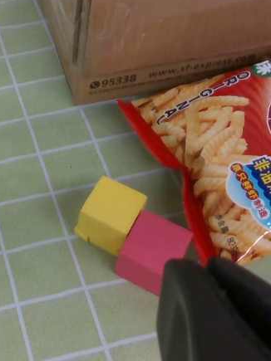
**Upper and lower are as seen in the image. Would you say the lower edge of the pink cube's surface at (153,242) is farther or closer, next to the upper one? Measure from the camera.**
Closer.

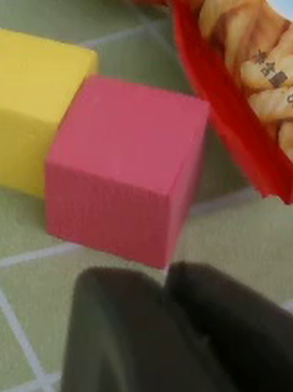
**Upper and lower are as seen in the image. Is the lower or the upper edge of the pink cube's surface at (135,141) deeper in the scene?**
Upper.

